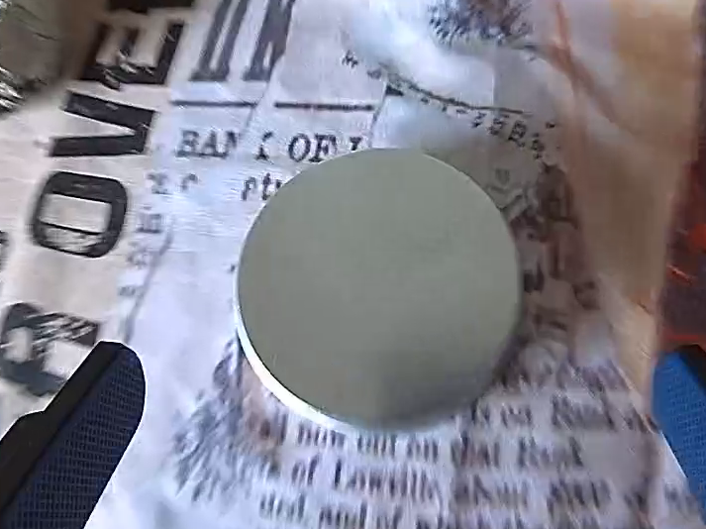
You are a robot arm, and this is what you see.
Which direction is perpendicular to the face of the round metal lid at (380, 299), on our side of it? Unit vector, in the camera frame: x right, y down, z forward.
(-0.07, -0.24, -0.97)

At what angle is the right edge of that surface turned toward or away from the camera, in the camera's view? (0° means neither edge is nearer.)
toward by 2 degrees

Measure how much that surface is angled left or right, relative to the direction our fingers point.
left by 1 degree

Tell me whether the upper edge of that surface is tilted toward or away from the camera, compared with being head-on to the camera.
away

